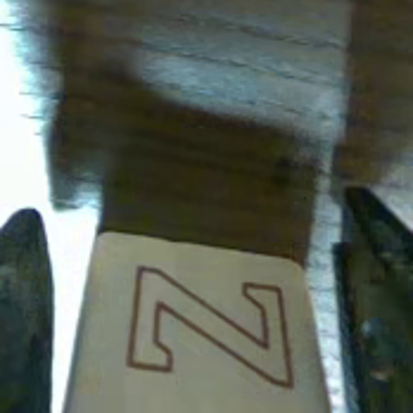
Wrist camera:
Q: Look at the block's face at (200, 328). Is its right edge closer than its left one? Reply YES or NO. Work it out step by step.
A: Normal (right, down, forward): (0.15, -0.82, -0.56)
Result: NO
